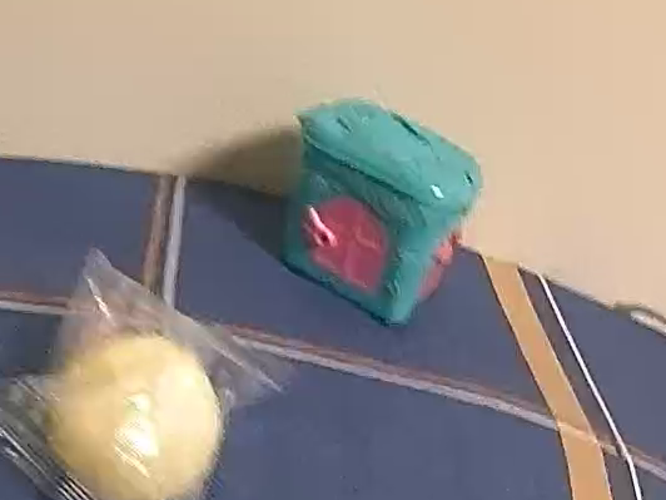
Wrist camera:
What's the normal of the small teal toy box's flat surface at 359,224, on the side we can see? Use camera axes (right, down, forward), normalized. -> (-0.43, 0.39, -0.81)
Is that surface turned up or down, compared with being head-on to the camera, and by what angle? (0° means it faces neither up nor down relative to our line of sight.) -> 23° down
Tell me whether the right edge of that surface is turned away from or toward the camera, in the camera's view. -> Toward
